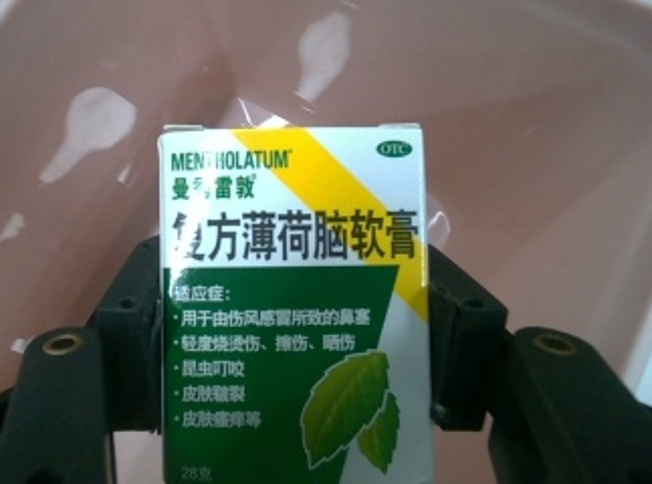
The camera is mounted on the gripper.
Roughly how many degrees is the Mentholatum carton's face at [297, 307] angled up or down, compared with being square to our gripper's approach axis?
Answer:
Up by 22 degrees
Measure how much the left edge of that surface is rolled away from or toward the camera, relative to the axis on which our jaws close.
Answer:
Away by 2 degrees
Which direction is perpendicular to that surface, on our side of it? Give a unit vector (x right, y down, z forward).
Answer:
x=0.17, y=-0.07, z=-0.98
